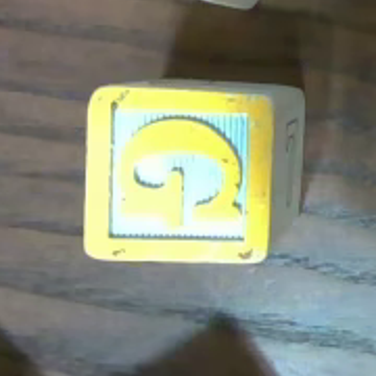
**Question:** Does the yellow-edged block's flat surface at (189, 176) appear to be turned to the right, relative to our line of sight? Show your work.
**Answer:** Normal (right, down, forward): (-0.32, 0.21, -0.92)
Result: no

